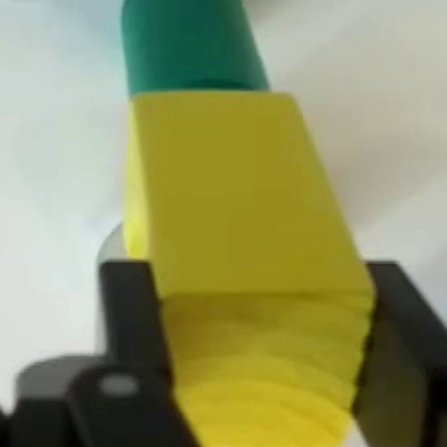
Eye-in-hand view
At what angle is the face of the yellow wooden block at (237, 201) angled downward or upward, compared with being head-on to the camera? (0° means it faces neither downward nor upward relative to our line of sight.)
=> Up by 56 degrees.
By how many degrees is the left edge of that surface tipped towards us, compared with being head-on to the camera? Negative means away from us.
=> 7
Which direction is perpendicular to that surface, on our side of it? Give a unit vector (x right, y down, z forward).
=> [0.06, -0.82, -0.57]
